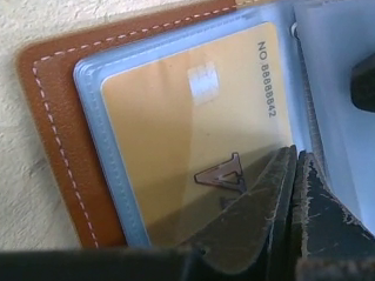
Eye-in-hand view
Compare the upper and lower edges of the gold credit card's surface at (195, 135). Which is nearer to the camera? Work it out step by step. Normal (right, down, forward): [0.48, 0.27, -0.83]
Result: Upper
